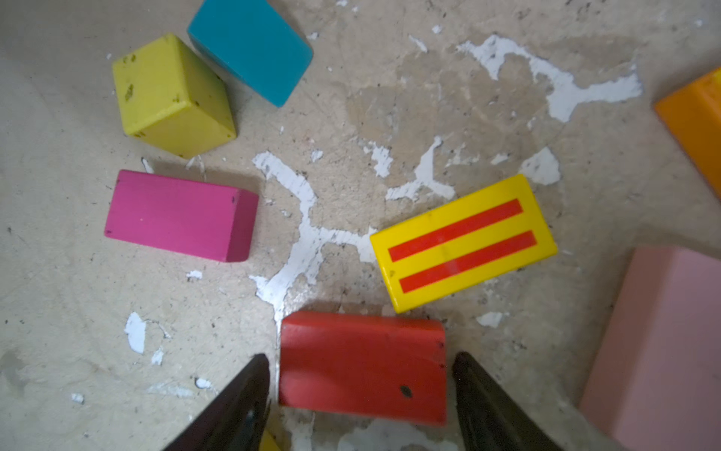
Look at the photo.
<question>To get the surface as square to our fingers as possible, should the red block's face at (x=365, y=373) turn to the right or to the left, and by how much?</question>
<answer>Turn it 9° to the right.</answer>
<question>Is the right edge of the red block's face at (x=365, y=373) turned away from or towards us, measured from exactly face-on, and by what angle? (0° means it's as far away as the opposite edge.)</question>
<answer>6° towards us.</answer>
